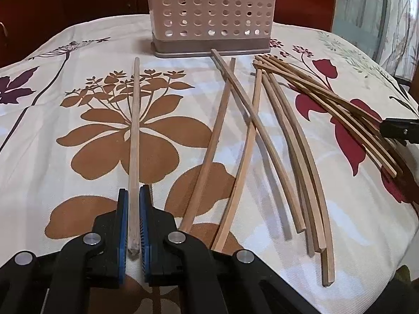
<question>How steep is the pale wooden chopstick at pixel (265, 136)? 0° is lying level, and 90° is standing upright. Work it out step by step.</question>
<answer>Ends: upper (211, 49); lower (302, 231)
Axis, lower to upper (right, down, forward): [-0.21, -0.77, 0.61]
Up: [0.13, -0.64, -0.76]
Result: 0°</answer>
